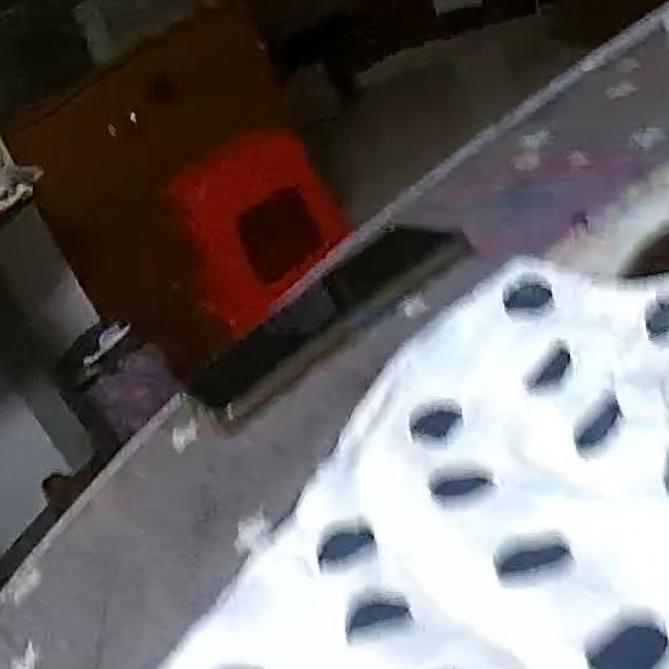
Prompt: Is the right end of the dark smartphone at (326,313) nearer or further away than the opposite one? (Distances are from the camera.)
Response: Further away

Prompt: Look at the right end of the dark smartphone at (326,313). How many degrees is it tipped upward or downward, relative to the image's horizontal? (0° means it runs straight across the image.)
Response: 37 degrees upward

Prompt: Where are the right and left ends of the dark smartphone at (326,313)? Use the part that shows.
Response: (455,222) and (203,412)

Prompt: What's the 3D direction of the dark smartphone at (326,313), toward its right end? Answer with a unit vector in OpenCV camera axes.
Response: [0.76, -0.57, 0.30]

